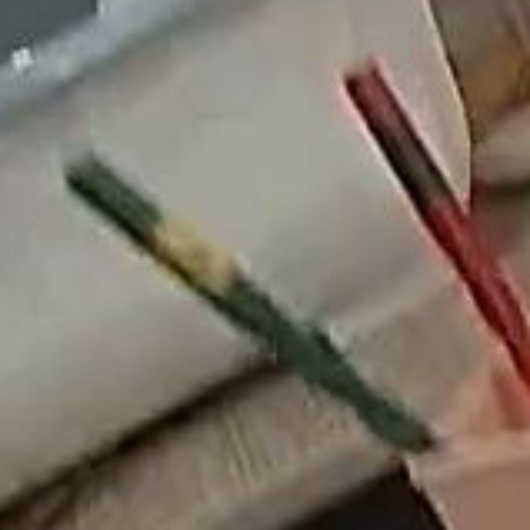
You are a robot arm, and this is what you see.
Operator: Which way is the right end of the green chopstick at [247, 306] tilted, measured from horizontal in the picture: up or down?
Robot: Down
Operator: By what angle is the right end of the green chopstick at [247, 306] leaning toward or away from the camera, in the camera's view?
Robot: 9° away
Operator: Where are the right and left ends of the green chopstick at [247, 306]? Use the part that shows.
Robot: [429, 451] and [68, 161]
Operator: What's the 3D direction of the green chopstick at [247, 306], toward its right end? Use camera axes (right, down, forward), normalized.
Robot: [0.77, 0.62, 0.15]
